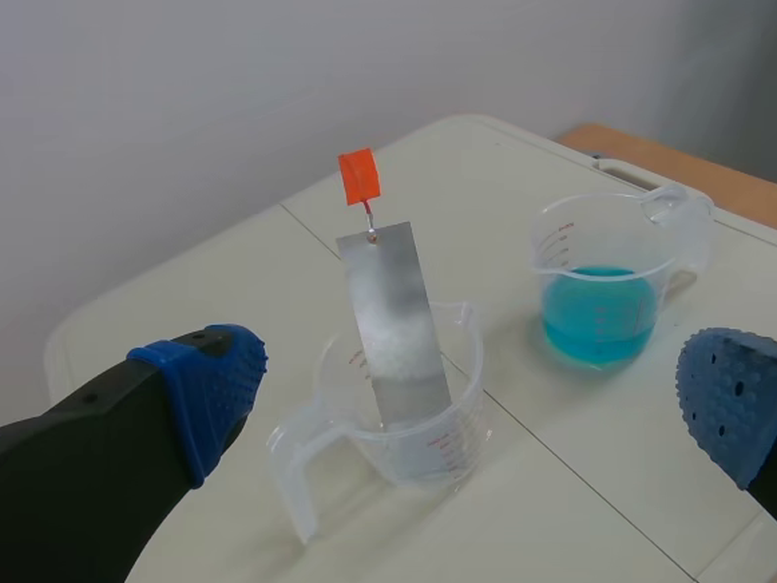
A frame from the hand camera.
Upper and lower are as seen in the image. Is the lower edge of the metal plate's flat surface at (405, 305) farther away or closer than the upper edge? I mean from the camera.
farther away
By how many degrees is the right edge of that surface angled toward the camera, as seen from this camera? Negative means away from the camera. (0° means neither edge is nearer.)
7
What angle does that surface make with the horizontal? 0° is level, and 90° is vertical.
60 deg
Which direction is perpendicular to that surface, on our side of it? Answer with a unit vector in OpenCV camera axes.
[-0.14, 0.20, -0.97]
